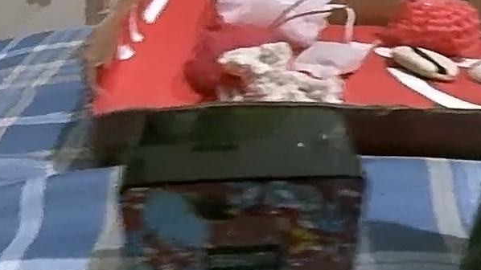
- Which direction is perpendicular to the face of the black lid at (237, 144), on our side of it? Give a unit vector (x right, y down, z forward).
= [0.01, -0.87, -0.50]
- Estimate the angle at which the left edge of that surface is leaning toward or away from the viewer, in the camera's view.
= 0°
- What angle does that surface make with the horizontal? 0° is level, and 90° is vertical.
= 1°
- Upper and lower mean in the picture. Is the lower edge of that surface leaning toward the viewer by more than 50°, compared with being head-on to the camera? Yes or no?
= yes
